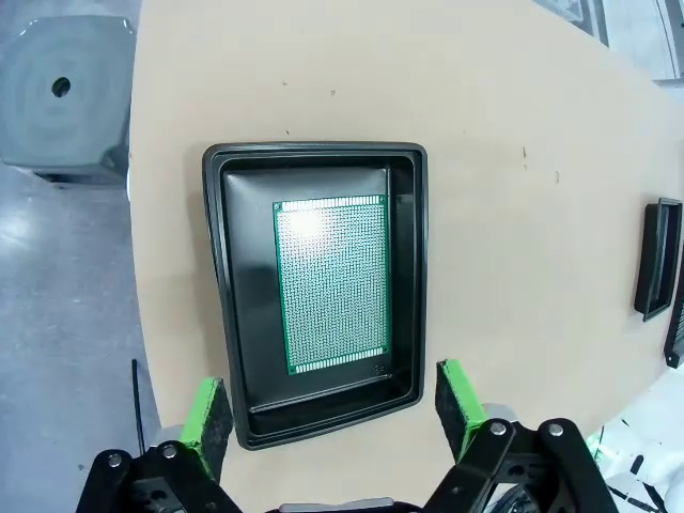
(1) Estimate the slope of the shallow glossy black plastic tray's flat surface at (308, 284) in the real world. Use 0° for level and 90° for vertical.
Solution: 0°
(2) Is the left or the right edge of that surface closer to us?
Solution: left
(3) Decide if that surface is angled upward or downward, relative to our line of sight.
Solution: down
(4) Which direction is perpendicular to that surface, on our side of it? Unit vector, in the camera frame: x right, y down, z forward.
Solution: [0.40, 0.17, -0.90]
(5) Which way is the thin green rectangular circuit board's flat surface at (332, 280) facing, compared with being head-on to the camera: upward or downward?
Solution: down
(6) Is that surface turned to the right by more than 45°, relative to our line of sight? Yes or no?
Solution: no
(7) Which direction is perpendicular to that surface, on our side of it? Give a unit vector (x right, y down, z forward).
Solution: [0.40, 0.17, -0.90]
